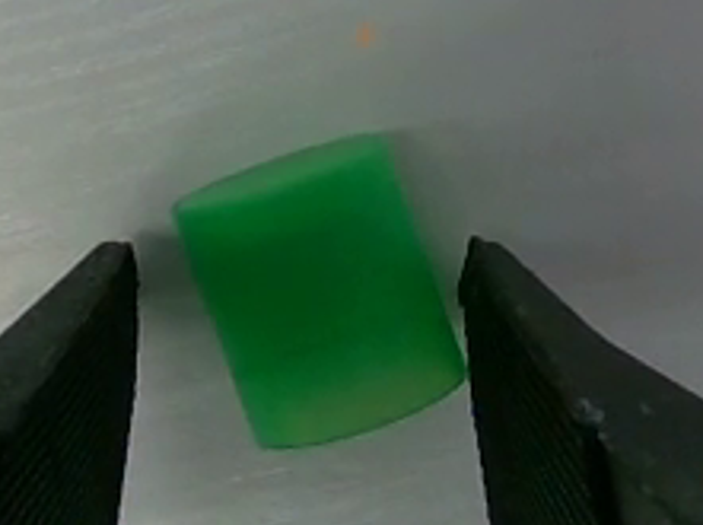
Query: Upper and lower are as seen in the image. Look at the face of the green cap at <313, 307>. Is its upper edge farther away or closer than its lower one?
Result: closer
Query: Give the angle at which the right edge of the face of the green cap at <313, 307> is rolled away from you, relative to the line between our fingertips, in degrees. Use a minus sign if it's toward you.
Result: -4
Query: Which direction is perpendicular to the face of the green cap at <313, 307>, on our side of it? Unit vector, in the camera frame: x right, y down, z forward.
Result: (-0.04, 0.32, -0.95)
